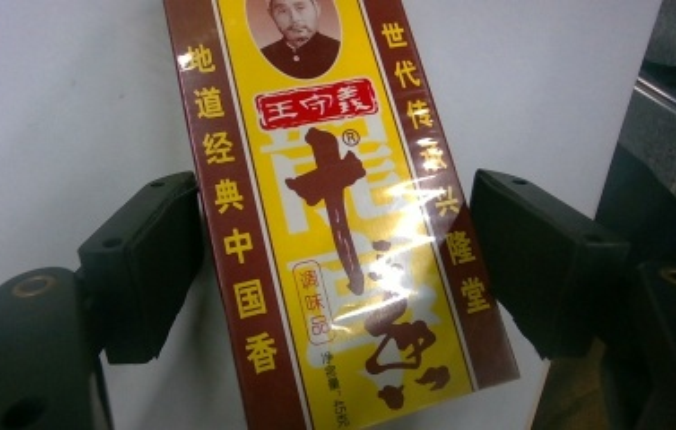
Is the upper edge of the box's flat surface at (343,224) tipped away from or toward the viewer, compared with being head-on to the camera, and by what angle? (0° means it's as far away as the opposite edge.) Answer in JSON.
{"direction": "away", "degrees": 11}
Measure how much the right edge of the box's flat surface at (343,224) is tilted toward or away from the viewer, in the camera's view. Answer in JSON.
{"direction": "away", "degrees": 13}
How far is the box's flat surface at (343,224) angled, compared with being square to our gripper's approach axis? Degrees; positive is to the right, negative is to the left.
9
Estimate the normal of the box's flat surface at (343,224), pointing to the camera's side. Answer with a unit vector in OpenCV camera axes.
x=0.20, y=-0.20, z=-0.96
